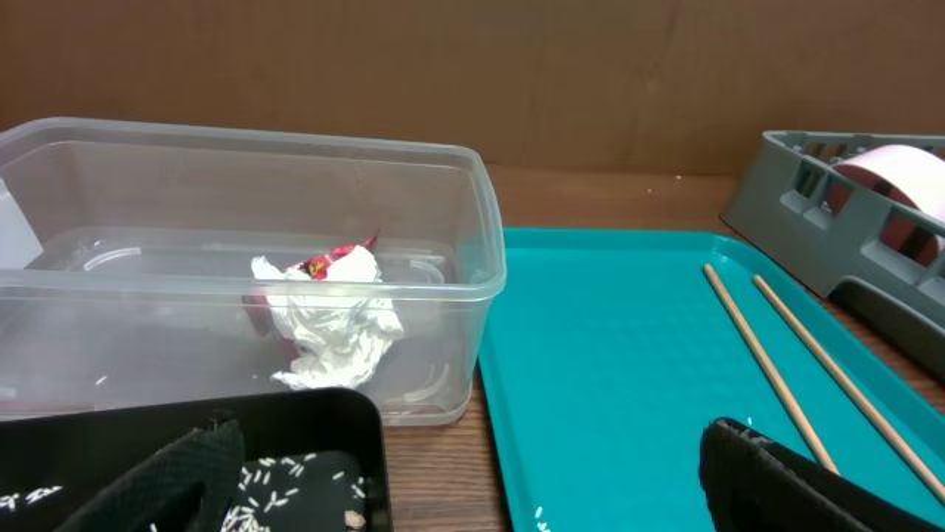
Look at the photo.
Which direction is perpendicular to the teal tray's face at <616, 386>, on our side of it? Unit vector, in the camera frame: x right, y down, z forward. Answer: x=0.10, y=-0.82, z=-0.57
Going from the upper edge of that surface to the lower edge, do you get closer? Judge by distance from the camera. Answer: Yep.
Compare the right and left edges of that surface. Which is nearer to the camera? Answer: The left edge.
